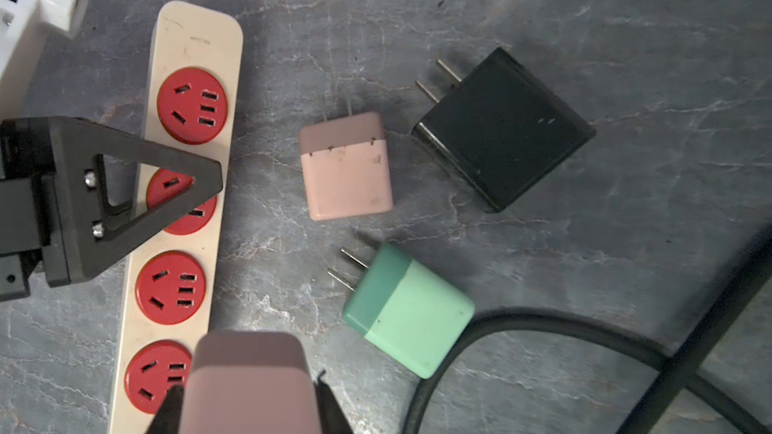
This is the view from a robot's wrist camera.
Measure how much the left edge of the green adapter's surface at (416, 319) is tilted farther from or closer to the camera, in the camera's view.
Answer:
closer by 7°
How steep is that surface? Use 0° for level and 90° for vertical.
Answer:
3°
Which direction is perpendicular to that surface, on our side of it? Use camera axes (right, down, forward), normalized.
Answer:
[0.07, 0.05, -1.00]
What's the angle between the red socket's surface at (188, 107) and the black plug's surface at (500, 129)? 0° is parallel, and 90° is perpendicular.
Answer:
38°
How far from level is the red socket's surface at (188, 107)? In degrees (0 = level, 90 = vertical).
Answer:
37°
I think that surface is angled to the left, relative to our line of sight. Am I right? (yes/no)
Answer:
no
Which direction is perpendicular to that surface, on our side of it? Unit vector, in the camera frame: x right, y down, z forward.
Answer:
[0.62, 0.10, -0.78]
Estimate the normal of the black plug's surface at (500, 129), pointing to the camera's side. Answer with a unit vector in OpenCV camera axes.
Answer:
[0.02, 0.01, -1.00]
